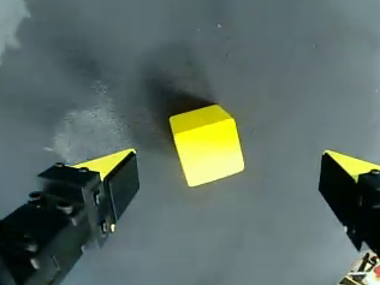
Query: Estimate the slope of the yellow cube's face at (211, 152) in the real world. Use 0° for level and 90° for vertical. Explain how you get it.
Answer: Normal (right, down, forward): [0.15, 0.33, -0.93]
Up: [0.15, 0.35, -0.92]
Result: 1 deg.
